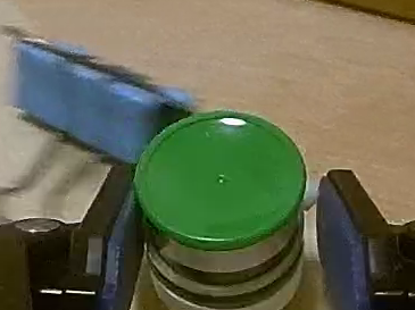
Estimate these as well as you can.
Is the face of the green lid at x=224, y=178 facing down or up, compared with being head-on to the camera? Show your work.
Normal (right, down, forward): [-0.03, -0.63, -0.78]
Result: Up
